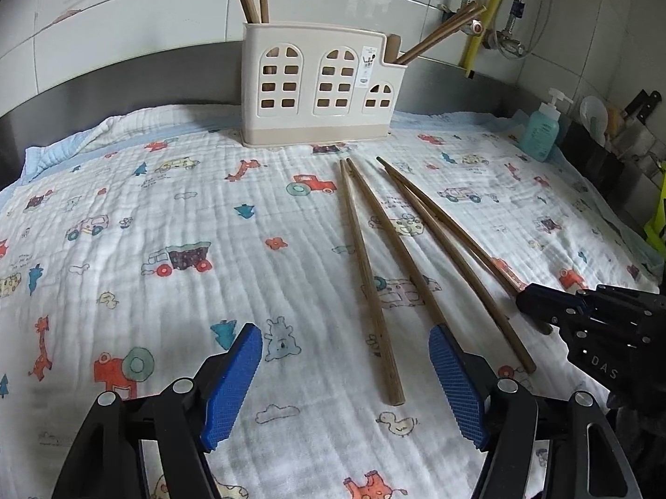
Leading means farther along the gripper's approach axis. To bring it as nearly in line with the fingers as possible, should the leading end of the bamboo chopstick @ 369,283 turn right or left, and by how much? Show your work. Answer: Ends: upper 338,160; lower 398,405
Axis, lower to upper (right, down, forward): [-0.12, -0.73, 0.68]
Fingers: [0.03, -0.25, 0.97]
Result: turn it right by 10 degrees
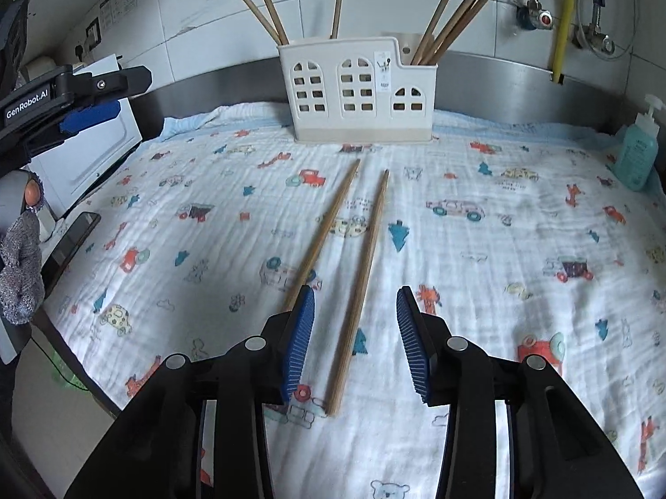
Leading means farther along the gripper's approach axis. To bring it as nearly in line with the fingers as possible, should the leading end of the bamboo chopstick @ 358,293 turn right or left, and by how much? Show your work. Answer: Ends: upper 386,169; lower 328,415
Axis, lower to upper (right, down, forward): [0.25, -0.75, 0.62]
Fingers: [0.07, -0.34, 0.94]
Result: turn it left by 14 degrees
